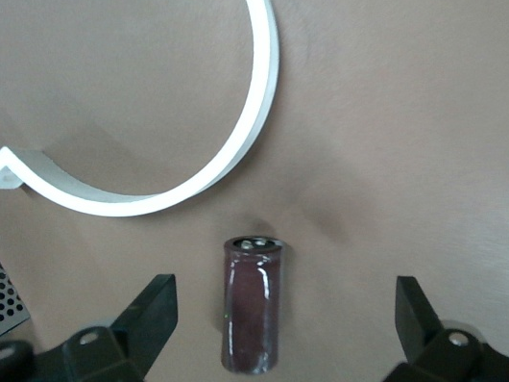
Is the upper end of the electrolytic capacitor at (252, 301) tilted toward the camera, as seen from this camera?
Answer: Yes.
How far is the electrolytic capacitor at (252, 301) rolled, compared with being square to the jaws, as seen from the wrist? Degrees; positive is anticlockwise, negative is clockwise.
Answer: -4
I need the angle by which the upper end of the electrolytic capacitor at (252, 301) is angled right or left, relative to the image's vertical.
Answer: Right by 3 degrees.
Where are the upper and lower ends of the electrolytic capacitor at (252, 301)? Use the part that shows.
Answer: (255, 236) and (249, 373)
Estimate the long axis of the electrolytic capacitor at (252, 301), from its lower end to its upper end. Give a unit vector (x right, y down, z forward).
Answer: x=0.04, y=-0.99, z=-0.15
